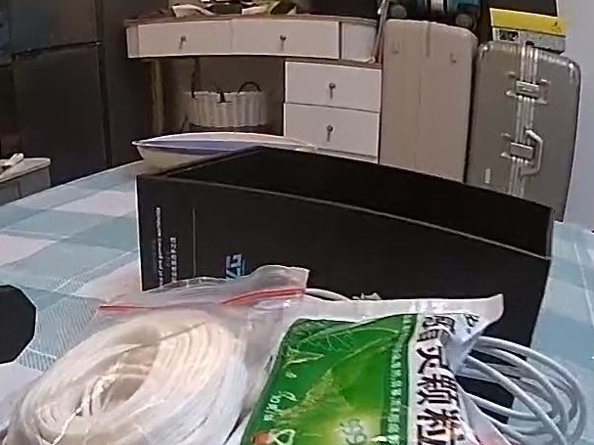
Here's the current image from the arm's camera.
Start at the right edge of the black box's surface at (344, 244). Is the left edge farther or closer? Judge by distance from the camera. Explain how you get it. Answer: Normal (right, down, forward): [-0.41, 0.18, -0.89]
Result: farther
